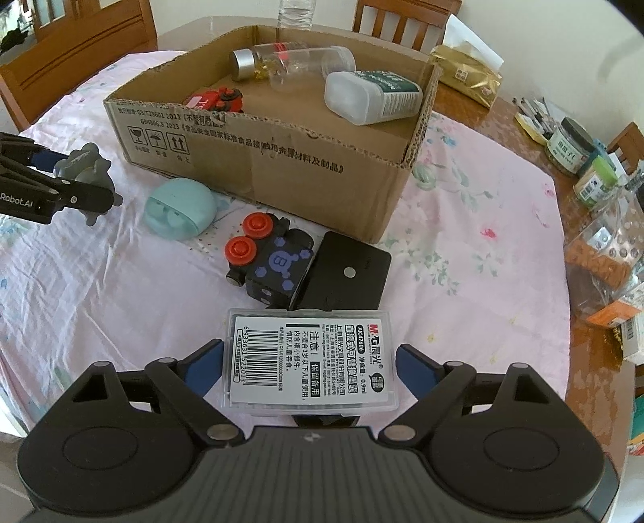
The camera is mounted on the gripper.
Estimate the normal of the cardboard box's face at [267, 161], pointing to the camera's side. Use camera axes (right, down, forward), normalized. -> (-0.36, 0.77, -0.52)
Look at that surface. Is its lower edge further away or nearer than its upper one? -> Further away.
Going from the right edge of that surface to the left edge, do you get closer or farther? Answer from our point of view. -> Farther.
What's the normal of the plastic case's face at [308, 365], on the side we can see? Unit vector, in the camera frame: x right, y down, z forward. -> (0.09, -0.52, -0.85)
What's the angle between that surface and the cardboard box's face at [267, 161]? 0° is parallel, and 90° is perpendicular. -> 89 degrees.
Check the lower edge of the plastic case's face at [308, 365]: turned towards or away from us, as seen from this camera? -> Towards us.
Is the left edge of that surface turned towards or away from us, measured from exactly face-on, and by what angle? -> 3 degrees towards us.
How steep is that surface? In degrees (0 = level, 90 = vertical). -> 2 degrees.
